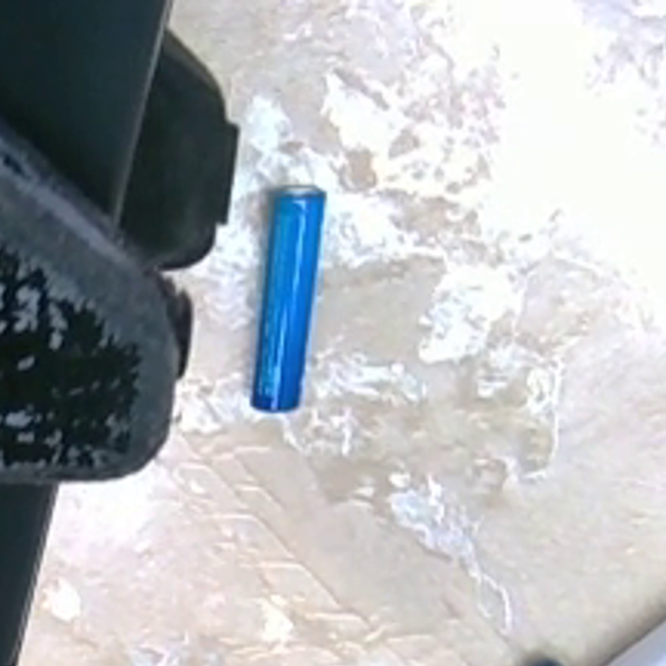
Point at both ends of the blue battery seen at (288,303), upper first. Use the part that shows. (301,189) and (276,411)
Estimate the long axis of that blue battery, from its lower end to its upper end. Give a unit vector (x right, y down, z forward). x=0.07, y=-0.97, z=-0.24
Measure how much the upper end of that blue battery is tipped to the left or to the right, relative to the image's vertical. 6 degrees to the right
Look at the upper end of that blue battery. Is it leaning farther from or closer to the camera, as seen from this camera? closer to the camera
